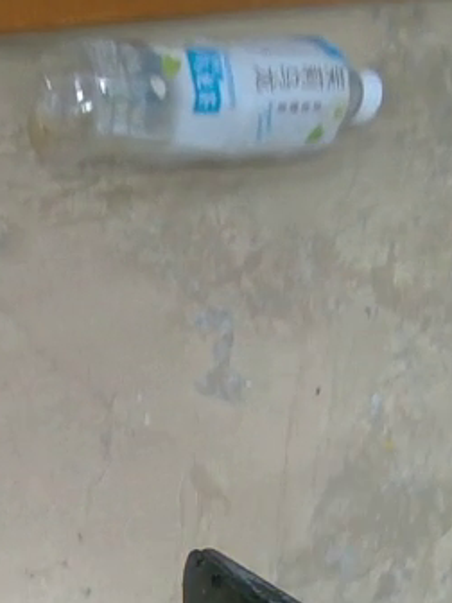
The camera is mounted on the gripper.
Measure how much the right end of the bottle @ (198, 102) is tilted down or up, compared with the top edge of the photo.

up by 3 deg

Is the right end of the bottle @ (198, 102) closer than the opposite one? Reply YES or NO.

NO

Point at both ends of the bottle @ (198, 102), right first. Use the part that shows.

(382, 92) and (30, 112)

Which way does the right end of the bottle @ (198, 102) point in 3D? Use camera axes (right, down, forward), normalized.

[0.82, -0.11, 0.56]

